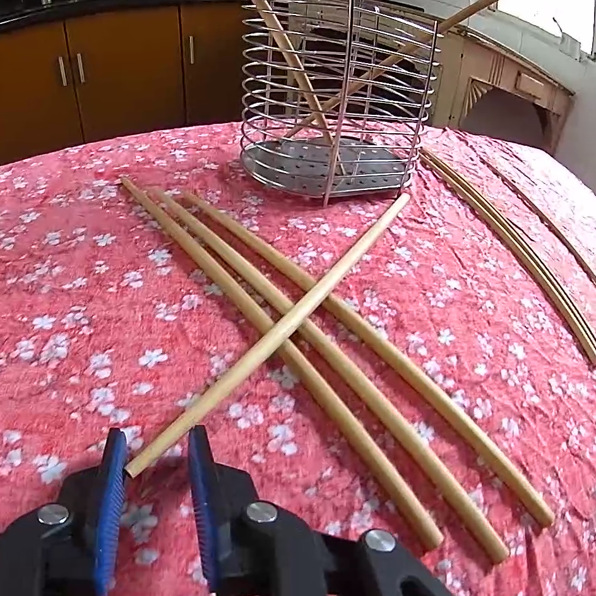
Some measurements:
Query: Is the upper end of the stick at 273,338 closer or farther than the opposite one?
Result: Farther
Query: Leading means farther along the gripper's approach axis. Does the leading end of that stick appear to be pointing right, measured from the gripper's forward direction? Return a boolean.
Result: True
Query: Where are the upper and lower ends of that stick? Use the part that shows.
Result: 407,194 and 128,473
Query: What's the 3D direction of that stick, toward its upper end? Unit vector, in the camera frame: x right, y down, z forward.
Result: x=0.52, y=-0.50, z=0.69
